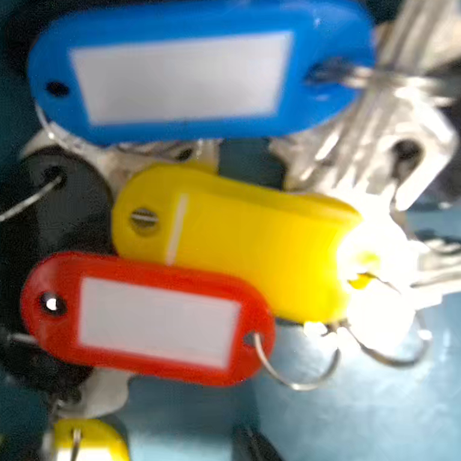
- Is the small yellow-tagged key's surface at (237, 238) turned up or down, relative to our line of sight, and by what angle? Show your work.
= Normal (right, down, forward): [0.13, 0.25, -0.96]
Result: 16° down
